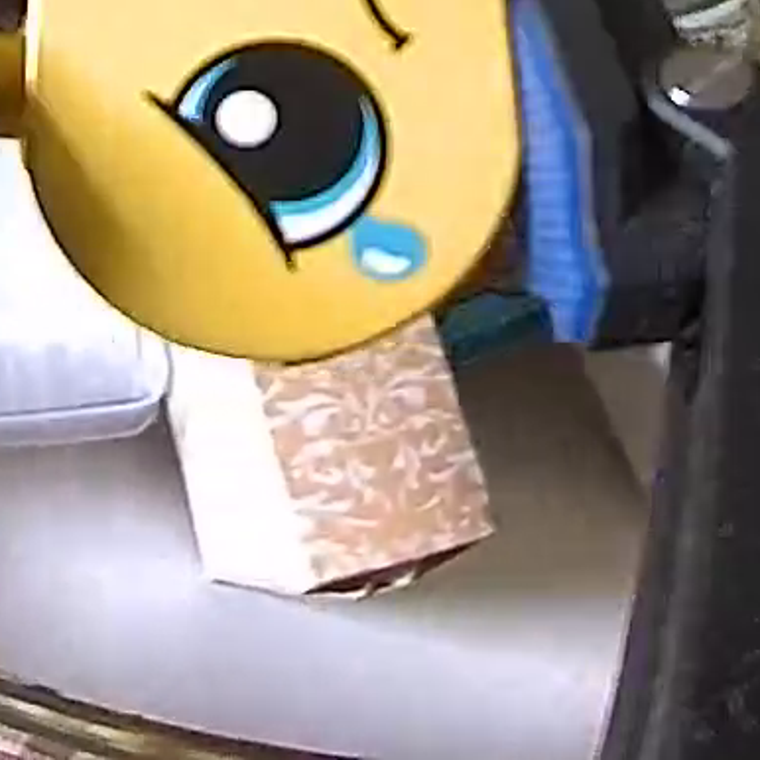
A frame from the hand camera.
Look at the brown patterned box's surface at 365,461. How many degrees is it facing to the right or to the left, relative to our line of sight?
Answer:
12 degrees right
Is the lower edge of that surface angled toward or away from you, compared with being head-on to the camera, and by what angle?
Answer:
2 degrees toward
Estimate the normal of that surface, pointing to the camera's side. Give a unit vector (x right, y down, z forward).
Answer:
[0.21, -0.10, -0.97]
